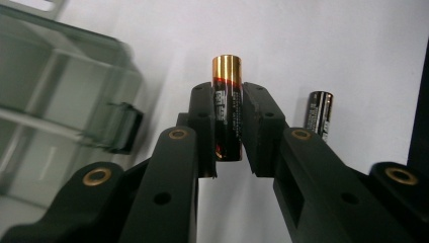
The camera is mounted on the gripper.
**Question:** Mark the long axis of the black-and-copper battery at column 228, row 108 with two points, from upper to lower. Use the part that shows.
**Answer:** column 227, row 55 and column 228, row 160

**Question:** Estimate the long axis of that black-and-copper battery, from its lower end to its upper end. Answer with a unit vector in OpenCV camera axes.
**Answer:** [-0.01, -1.00, -0.03]

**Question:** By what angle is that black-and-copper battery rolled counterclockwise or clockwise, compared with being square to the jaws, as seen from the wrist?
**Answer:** 0 deg

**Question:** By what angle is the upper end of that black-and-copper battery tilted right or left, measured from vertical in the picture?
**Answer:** 0 deg

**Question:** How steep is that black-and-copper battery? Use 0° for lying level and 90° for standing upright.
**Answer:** 12 deg

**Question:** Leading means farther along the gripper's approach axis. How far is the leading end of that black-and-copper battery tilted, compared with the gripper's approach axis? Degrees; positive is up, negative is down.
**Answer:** 74

